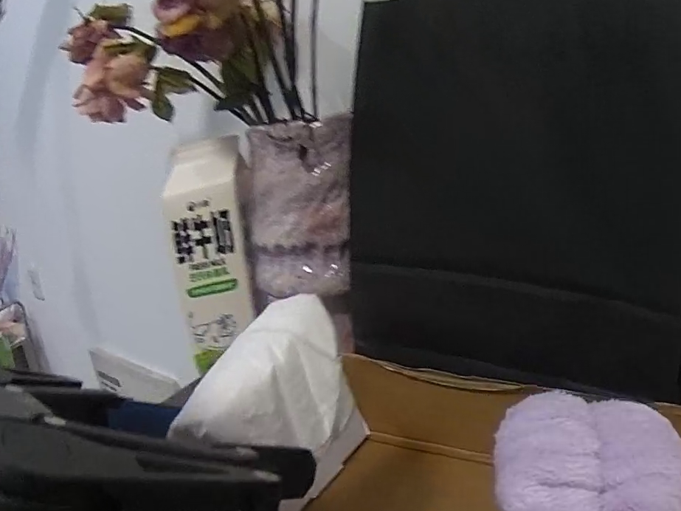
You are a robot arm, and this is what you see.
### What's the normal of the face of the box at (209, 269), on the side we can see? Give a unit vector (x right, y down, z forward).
x=-0.05, y=0.24, z=-0.97

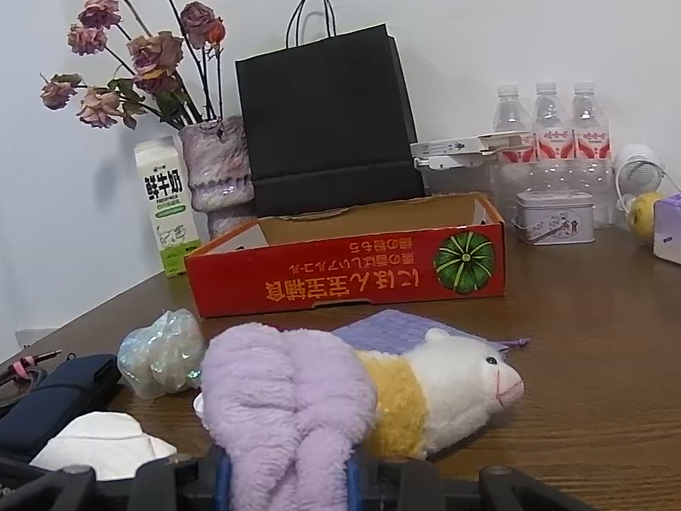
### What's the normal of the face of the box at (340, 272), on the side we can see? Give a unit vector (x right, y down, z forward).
x=-0.17, y=0.30, z=-0.94

